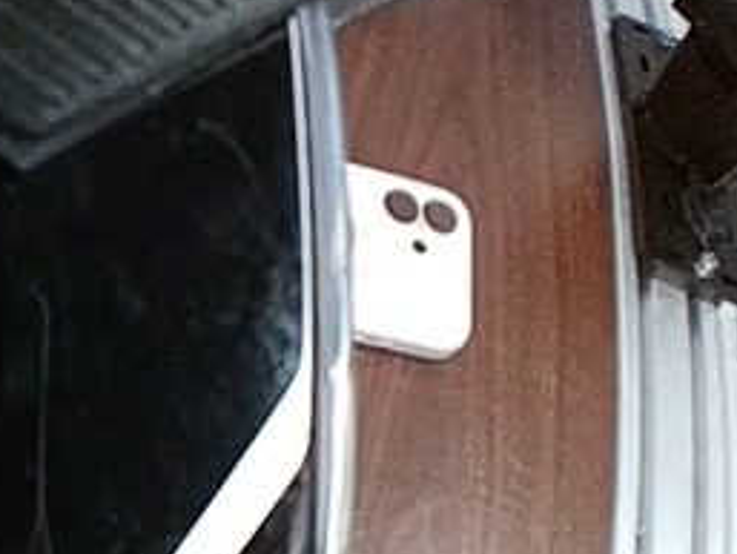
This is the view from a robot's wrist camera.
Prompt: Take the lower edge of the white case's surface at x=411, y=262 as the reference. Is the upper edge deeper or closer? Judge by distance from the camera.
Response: Deeper

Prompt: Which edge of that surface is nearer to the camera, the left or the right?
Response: Left

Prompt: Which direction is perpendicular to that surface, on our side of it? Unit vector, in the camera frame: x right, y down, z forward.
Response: (0.34, -0.43, -0.84)

